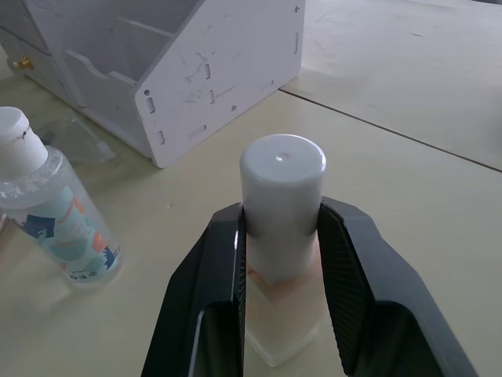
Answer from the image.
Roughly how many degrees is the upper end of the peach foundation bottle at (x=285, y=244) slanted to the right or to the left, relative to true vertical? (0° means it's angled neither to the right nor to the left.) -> To the left by 4 degrees.
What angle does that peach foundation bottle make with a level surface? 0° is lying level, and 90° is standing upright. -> 77 degrees.
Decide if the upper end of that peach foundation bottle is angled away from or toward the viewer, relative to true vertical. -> Away from the viewer.
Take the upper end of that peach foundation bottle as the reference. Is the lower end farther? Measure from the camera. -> Yes.
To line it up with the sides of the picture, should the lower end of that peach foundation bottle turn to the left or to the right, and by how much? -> 0 degrees.
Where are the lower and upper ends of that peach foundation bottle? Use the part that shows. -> (x=285, y=367) and (x=284, y=134)
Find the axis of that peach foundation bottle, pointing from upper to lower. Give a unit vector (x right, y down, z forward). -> (0.07, 0.82, 0.56)
